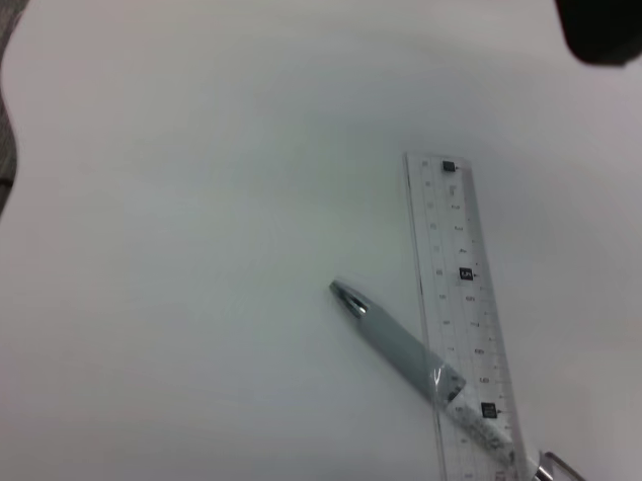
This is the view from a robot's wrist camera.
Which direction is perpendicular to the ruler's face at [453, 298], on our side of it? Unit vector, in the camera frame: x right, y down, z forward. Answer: x=0.14, y=-0.43, z=-0.89
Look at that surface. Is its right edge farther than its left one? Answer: Yep.
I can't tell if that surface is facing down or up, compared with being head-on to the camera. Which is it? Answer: Up.
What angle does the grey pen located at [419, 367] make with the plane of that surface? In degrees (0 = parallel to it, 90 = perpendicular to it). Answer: 2 degrees.
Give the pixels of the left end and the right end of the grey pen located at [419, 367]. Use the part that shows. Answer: [332, 283] and [515, 461]
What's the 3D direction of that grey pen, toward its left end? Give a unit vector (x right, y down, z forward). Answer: x=-0.71, y=-0.68, z=0.19
